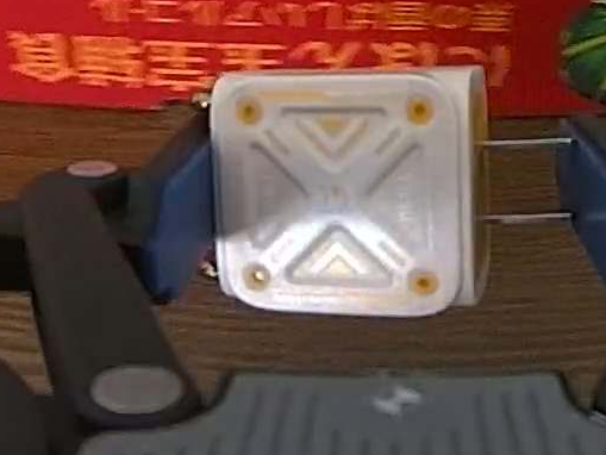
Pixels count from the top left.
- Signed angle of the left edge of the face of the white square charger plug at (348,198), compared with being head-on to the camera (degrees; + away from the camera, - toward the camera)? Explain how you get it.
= Normal (right, down, forward): [-0.15, 0.26, -0.95]
Result: 6
